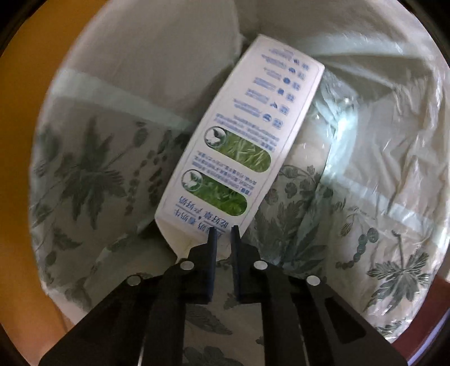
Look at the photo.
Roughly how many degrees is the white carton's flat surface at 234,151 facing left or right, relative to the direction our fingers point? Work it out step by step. Normal (right, down, forward): (-0.08, 0.08, -0.99)
Fingers: (-0.02, -0.23, 0.97)
Result: Left by 6 degrees.
